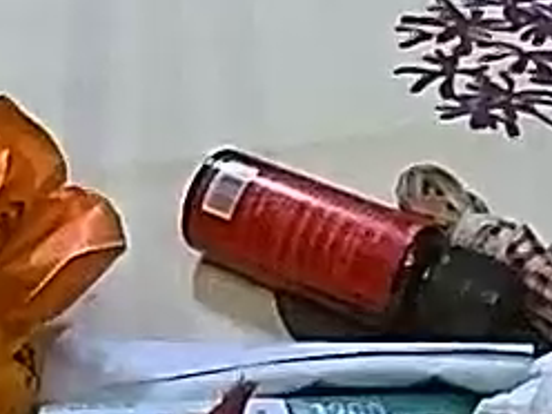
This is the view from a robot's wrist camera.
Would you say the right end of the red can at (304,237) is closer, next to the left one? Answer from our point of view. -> Yes.
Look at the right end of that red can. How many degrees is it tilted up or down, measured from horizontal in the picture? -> Down by 21 degrees.
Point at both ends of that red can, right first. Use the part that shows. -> (421,282) and (187,193)
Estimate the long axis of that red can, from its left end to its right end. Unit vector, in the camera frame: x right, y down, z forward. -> [0.84, 0.32, -0.43]
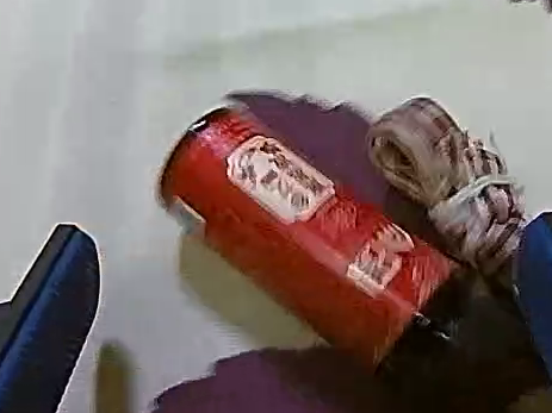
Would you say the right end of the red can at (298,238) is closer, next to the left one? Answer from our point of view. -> Yes.
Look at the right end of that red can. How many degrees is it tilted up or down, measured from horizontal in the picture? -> Down by 39 degrees.
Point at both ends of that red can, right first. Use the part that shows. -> (418,332) and (180,139)
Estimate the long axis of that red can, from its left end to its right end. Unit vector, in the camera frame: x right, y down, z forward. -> [0.74, 0.61, -0.27]
